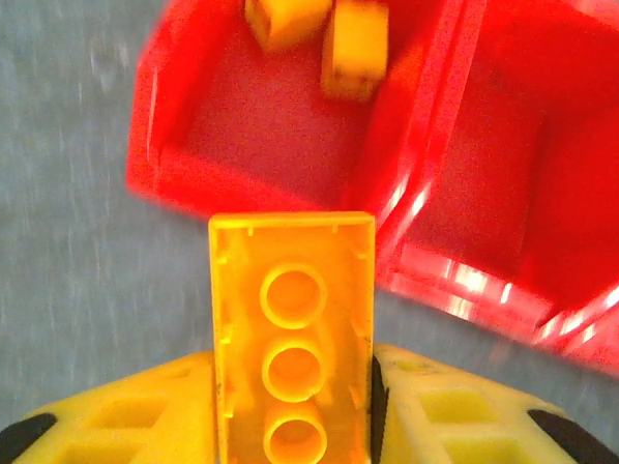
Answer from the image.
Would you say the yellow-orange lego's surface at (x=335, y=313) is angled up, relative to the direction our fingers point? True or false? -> true
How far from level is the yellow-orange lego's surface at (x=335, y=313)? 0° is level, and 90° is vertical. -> 18 degrees
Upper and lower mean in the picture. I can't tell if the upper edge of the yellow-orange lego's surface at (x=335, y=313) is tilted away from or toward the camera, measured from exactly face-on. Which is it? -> toward
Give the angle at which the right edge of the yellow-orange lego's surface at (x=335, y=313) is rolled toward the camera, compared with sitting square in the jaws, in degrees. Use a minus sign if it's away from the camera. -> -1
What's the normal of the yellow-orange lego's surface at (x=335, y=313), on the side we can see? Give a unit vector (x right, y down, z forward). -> [0.03, 0.11, -0.99]
